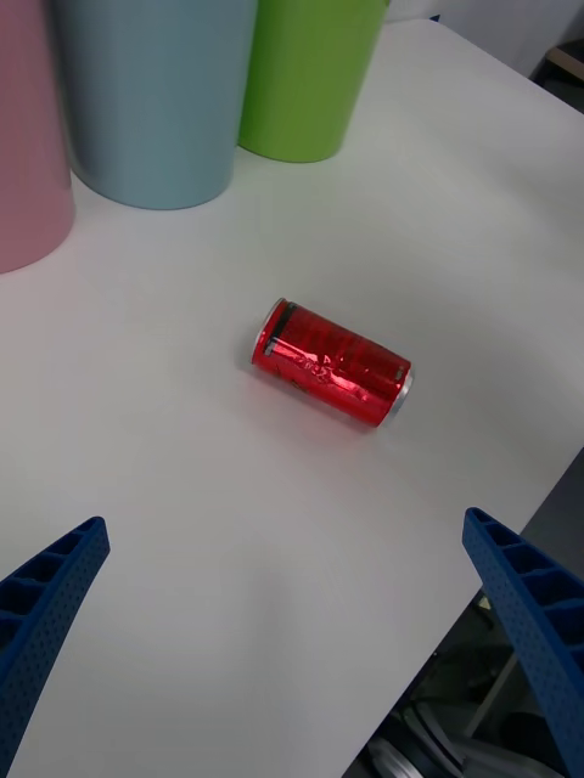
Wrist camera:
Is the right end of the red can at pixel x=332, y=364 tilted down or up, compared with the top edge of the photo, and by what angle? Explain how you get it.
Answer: Ends: right x=403, y=401; left x=262, y=327
Result: Down by 28 degrees.
